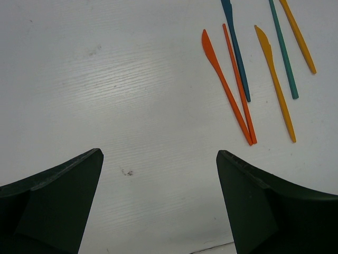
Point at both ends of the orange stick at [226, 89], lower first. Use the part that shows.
[251, 145] and [200, 31]

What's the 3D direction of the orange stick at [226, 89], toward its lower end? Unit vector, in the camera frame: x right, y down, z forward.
[0.41, 0.91, -0.02]

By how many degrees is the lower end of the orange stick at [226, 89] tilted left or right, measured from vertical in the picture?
24 degrees right.

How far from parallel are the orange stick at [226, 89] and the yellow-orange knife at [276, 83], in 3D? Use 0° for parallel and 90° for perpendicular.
8 degrees.

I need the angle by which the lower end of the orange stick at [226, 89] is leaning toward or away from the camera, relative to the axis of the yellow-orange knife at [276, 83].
3 degrees away.

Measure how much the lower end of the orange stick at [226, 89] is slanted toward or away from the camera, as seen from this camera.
4 degrees toward.

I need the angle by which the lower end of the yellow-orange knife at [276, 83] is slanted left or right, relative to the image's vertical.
16 degrees right.

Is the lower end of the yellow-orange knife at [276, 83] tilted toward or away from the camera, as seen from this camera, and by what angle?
5 degrees toward.

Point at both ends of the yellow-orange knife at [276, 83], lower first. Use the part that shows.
[294, 142] and [258, 23]

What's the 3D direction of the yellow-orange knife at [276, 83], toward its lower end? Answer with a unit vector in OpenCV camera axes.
[0.27, 0.96, -0.03]

